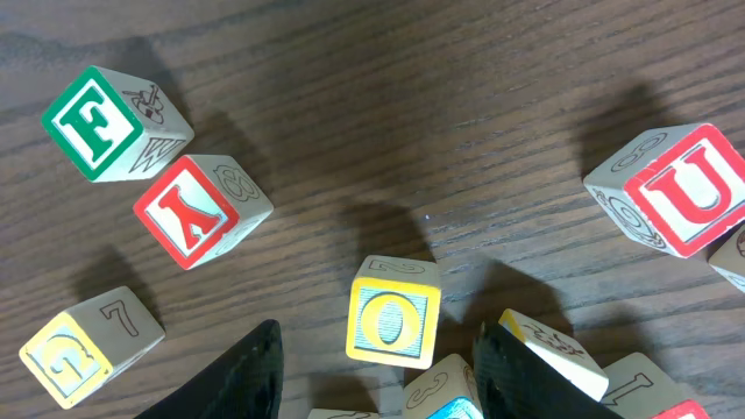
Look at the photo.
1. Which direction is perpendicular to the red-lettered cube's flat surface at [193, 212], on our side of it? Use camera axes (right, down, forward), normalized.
[-0.13, 0.13, -0.98]
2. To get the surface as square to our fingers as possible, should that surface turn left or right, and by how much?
turn it right by 7°
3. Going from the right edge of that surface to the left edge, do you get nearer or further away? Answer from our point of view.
further away
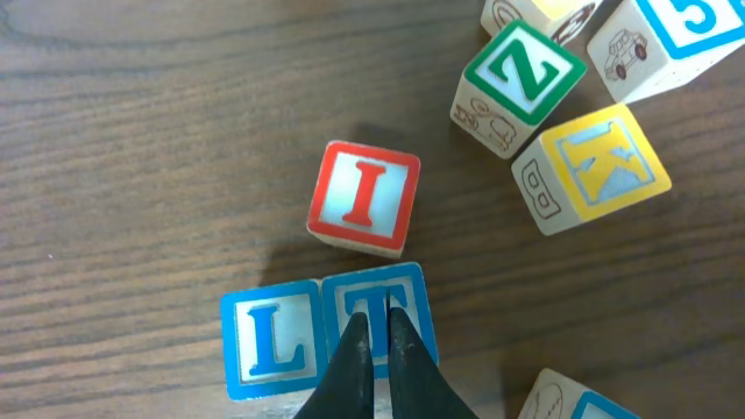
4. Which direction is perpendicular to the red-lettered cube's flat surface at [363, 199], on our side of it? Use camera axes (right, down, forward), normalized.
[-0.04, -0.21, -0.98]
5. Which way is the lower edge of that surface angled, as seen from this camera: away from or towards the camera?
towards
